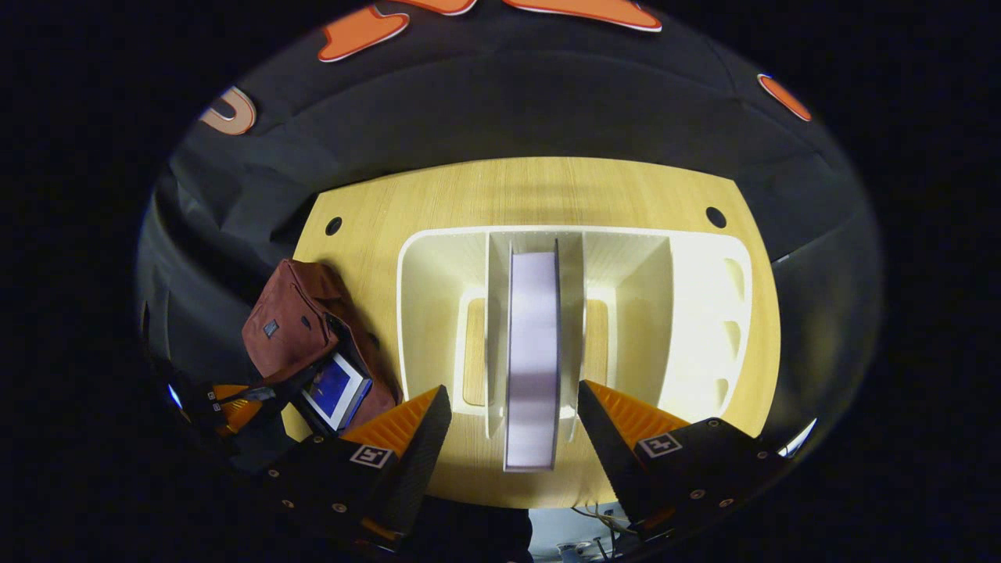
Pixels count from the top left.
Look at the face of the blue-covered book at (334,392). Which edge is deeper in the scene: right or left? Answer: left
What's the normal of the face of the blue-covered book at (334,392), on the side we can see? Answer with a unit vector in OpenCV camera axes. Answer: (-0.14, -0.26, -0.95)
